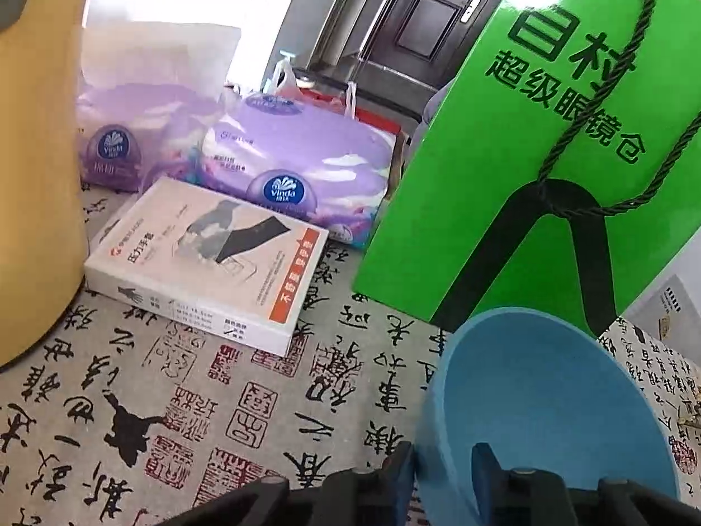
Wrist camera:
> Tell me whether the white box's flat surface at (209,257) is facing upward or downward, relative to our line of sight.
up
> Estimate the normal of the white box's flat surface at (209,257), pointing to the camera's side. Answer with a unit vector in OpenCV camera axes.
[0.29, -0.69, -0.66]
